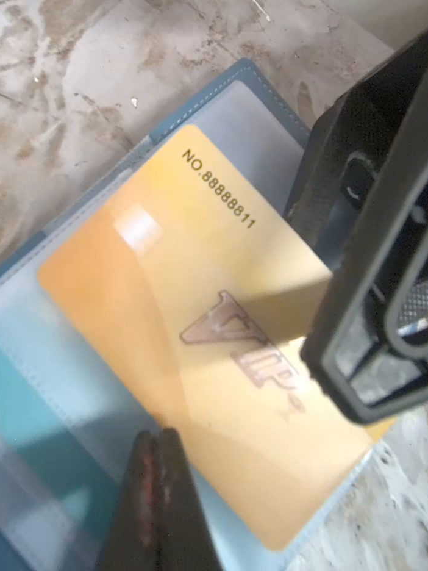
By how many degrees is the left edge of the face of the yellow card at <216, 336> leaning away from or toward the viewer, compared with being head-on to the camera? 9 deg toward
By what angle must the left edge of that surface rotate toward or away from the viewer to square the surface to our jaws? turn it 1 deg away from the viewer
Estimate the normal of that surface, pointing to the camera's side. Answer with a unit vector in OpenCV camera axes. (0.16, -0.03, -0.99)
